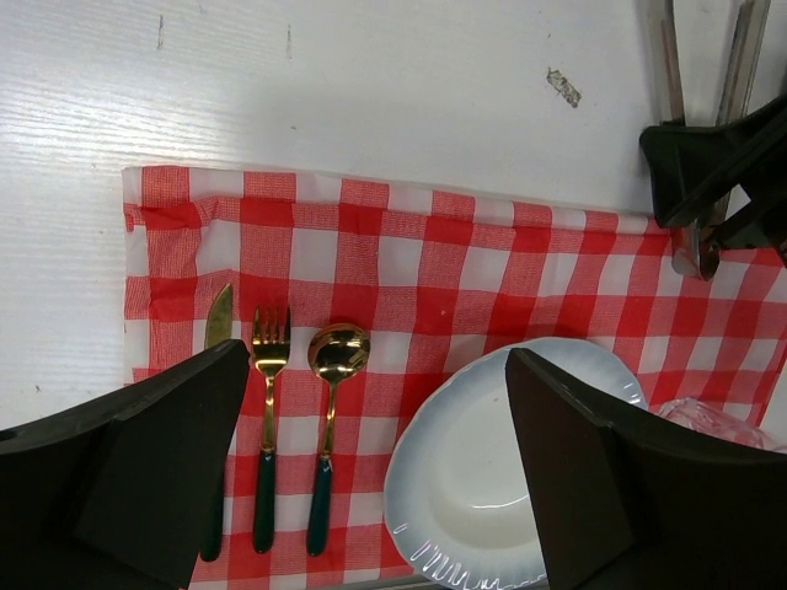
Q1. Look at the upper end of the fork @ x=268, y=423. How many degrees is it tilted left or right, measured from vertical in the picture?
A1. right by 2 degrees

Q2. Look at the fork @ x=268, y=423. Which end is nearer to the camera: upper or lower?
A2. the upper end

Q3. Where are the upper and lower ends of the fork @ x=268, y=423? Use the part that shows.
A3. x=272, y=307 and x=264, y=552

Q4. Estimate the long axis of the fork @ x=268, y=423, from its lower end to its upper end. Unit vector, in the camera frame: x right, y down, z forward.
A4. (0.10, -0.96, -0.26)

